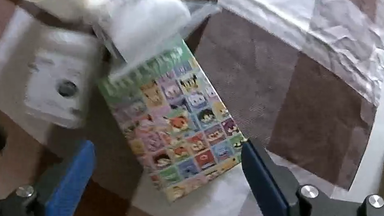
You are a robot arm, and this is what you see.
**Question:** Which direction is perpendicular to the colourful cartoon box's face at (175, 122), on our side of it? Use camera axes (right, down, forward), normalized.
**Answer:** x=0.08, y=-0.05, z=-1.00

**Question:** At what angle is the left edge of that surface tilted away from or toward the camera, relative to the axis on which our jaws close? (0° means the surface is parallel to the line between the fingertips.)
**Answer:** away by 2°

